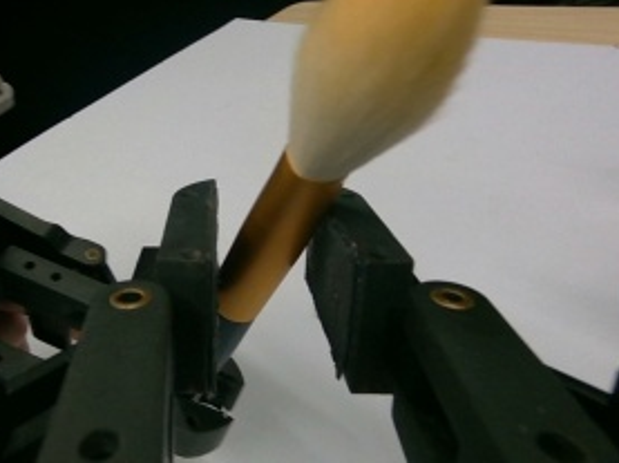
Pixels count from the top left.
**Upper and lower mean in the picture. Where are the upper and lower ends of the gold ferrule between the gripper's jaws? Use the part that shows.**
(318,168) and (225,316)

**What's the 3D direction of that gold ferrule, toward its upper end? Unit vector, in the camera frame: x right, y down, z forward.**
(0.49, -0.74, -0.46)

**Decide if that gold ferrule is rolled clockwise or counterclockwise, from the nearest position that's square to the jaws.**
clockwise

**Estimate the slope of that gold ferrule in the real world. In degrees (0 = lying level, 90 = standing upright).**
47°

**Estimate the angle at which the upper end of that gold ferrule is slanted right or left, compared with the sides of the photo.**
32° right

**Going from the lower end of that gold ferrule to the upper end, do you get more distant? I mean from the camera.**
no

